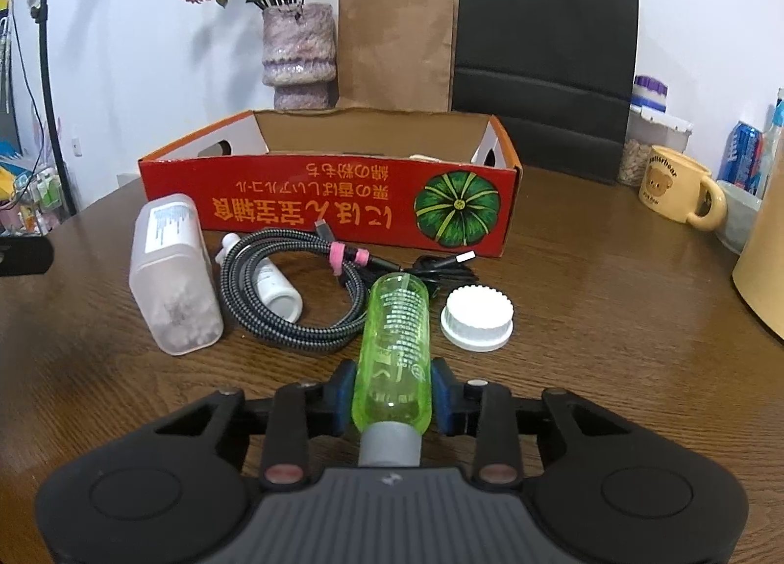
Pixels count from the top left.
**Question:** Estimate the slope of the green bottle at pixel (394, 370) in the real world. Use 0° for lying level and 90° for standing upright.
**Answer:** 0 degrees.

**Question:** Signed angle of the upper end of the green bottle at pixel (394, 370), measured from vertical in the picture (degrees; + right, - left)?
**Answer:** 5

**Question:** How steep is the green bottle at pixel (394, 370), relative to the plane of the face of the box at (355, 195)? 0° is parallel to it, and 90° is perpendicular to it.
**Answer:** 83 degrees.

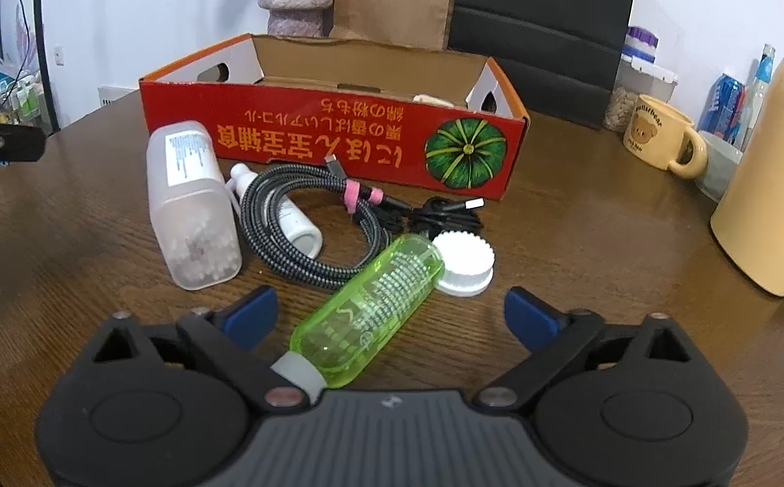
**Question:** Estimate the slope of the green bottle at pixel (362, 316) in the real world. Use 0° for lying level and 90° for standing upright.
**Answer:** 4 degrees.

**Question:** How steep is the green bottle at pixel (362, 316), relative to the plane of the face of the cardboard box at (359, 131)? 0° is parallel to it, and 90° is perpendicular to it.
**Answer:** 61 degrees.

